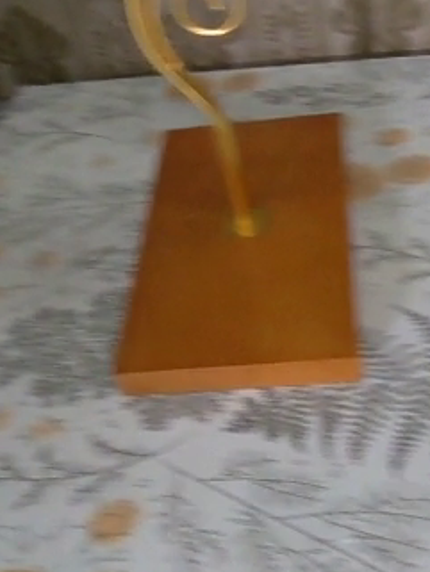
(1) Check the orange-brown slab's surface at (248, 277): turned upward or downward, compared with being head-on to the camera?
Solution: Up.
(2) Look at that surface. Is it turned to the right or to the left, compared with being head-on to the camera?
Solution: Left.
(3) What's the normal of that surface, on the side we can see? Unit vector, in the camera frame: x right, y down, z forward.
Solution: x=-0.20, y=-0.71, z=-0.68
